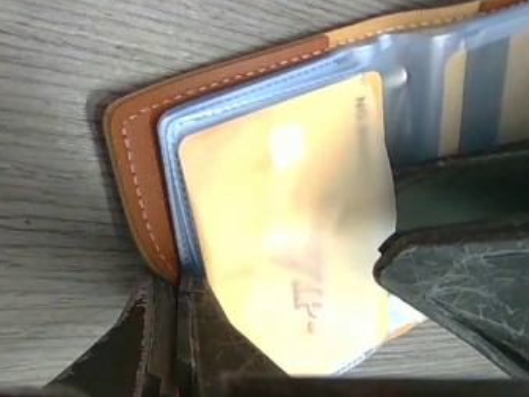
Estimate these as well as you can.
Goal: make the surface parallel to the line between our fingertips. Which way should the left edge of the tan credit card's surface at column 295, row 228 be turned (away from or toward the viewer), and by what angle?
Turn it away from the viewer by 23 degrees
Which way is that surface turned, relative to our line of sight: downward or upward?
Downward
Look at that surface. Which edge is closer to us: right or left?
The left edge
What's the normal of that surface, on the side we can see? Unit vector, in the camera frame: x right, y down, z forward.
[0.51, 0.32, -0.80]
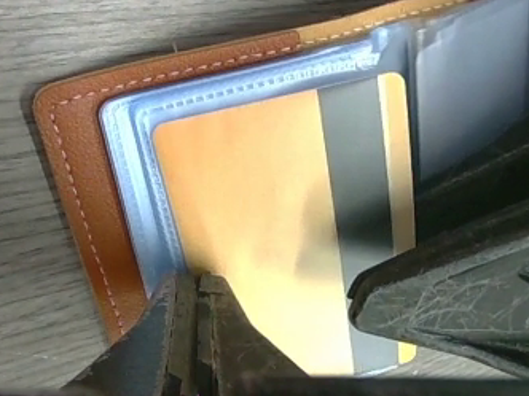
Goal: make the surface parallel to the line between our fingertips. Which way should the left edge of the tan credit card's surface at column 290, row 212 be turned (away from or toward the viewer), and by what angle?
Turn it away from the viewer by 13 degrees
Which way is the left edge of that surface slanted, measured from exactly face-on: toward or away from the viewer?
Toward the viewer
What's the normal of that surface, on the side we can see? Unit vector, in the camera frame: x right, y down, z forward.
[0.31, 0.32, -0.89]
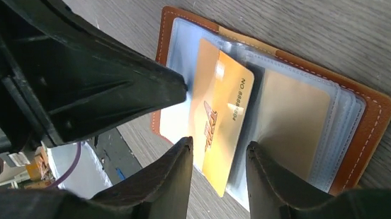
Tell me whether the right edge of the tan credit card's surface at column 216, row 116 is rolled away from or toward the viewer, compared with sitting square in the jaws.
Toward the viewer
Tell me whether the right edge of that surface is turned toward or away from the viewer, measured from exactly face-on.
Toward the viewer
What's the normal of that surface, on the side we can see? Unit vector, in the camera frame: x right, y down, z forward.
[-0.86, 0.13, -0.49]
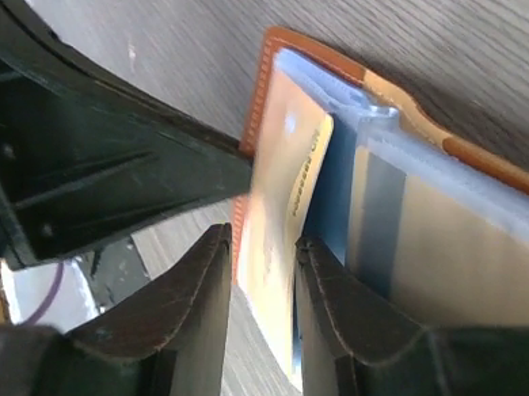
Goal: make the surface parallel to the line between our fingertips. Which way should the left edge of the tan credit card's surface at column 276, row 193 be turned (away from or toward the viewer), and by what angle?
Turn it toward the viewer by 69 degrees
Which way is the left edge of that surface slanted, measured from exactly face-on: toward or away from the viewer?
Away from the viewer
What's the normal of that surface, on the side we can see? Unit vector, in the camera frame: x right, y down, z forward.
[-0.94, -0.01, -0.35]
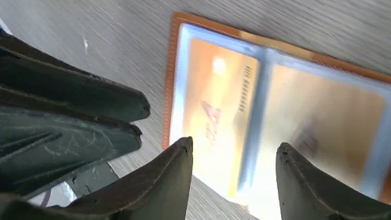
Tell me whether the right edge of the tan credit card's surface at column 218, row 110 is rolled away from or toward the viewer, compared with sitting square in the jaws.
Toward the viewer
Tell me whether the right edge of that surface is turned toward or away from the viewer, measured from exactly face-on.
Toward the viewer
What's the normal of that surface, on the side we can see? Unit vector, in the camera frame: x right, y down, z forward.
[-0.76, 0.19, -0.63]
